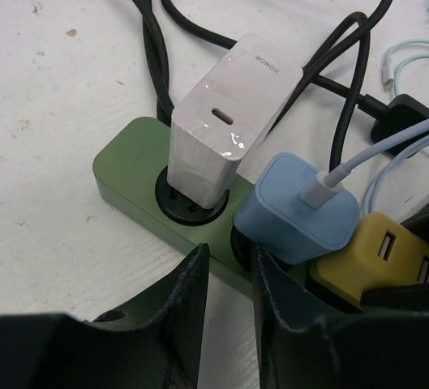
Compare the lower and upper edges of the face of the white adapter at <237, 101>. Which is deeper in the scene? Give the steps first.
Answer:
Normal (right, down, forward): (0.09, -0.28, -0.96)
Result: upper
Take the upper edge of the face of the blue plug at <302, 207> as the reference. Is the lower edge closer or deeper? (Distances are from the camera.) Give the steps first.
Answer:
Normal (right, down, forward): (0.10, -0.29, -0.95)
Result: closer
